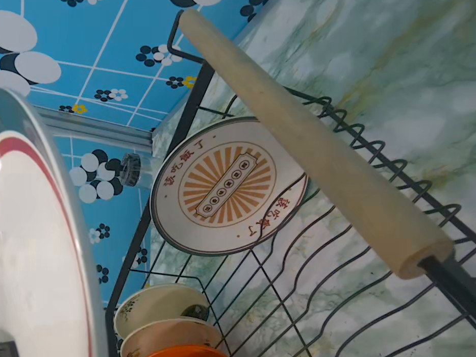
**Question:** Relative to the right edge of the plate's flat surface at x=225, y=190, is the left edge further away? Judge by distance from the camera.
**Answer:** No

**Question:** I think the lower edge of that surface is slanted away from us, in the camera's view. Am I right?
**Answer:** Yes

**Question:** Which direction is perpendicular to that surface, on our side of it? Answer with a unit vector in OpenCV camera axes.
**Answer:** x=0.27, y=0.57, z=-0.77

